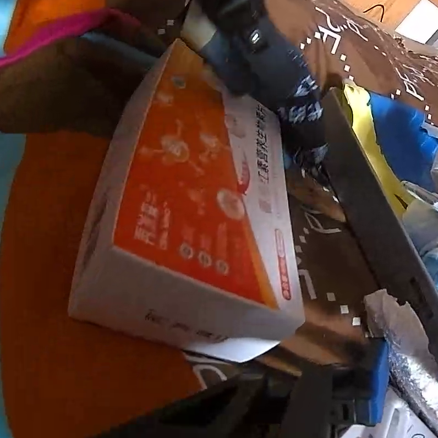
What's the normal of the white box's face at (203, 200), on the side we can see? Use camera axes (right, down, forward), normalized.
x=0.59, y=-0.53, z=-0.61
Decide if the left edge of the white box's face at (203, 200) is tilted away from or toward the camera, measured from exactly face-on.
toward the camera
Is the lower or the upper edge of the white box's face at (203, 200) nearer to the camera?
the lower edge
